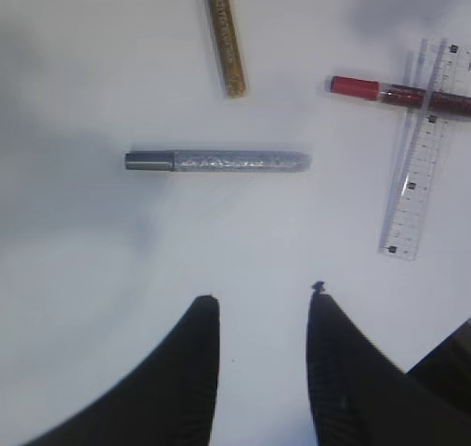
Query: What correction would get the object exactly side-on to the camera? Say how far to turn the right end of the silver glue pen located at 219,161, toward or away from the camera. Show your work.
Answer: Ends: right 310,162; left 125,160
Axis, left to right (right, down, forward): [1.00, 0.00, 0.05]
Result: turn it toward the camera by 1 degree
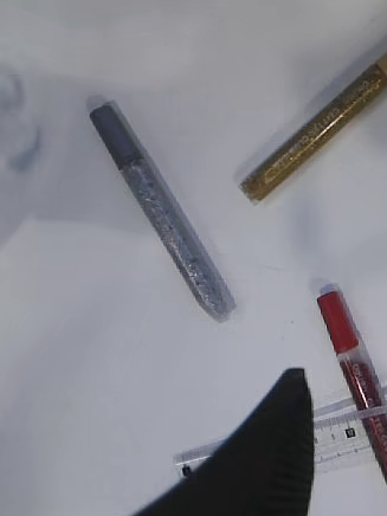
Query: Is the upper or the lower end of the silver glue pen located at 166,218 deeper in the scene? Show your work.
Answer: Ends: upper 97,107; lower 228,317
Axis, lower to upper (right, down, forward): [-0.51, -0.86, 0.07]
Result: upper
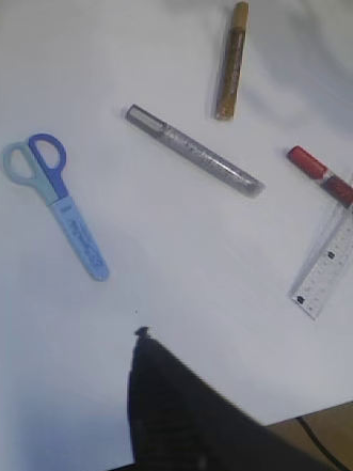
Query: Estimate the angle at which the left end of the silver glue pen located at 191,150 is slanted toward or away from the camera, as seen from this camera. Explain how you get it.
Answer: Ends: left 127,110; right 259,192
Axis, right to left (right, down, forward): [-0.80, -0.51, -0.32]
Result: toward by 15 degrees
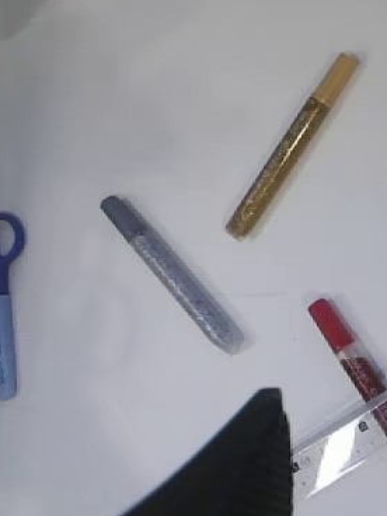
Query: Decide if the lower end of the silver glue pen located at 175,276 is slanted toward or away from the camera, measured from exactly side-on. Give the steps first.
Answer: Ends: lower 239,350; upper 107,197
Axis, upper to lower (right, down, forward): [0.58, 0.71, -0.40]
Result: toward
